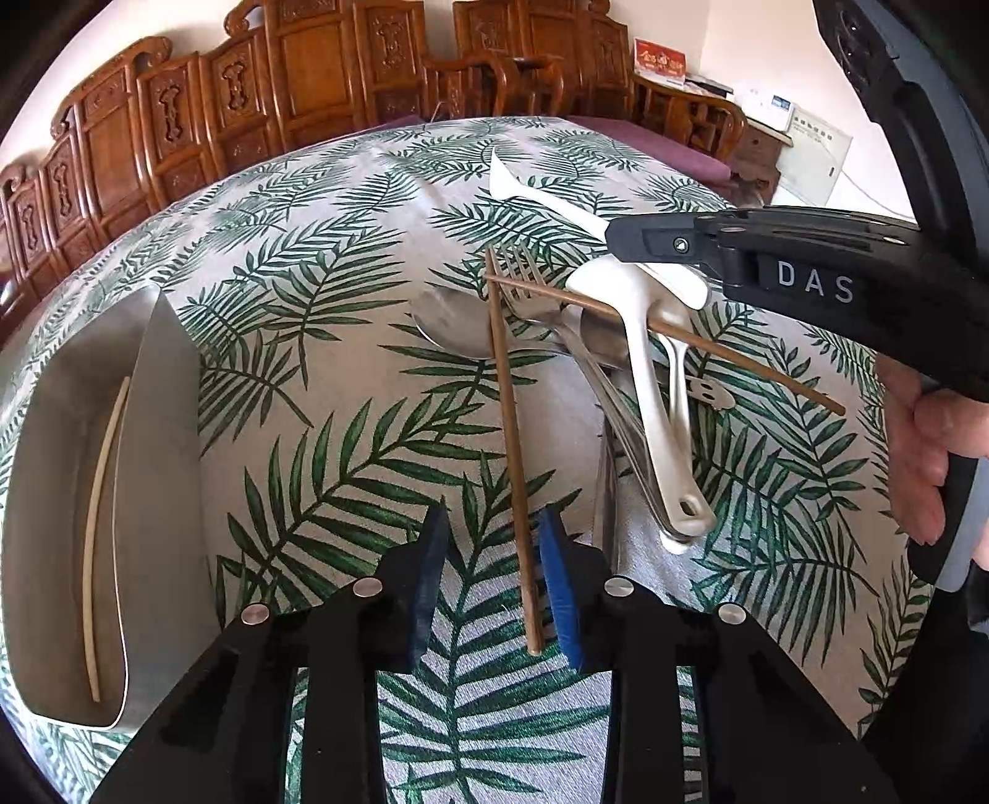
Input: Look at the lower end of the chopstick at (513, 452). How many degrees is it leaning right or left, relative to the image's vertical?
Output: Right by 7 degrees.
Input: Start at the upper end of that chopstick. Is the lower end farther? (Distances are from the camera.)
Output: No.
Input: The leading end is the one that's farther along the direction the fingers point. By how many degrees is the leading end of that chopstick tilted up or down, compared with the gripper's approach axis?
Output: Up by 44 degrees.
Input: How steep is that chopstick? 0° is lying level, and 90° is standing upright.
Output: 2 degrees.
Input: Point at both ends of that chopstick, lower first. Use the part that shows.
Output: (536, 655) and (487, 248)
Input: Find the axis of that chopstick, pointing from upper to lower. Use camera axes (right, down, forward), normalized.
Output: x=0.08, y=0.83, z=-0.56
